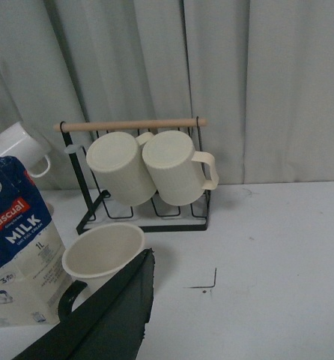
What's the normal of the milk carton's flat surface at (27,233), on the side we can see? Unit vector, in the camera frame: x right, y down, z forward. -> (0.88, 0.12, -0.46)
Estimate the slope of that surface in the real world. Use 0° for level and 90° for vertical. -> 90°
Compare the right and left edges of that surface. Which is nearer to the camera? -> Left
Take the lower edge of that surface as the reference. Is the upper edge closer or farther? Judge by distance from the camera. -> Closer
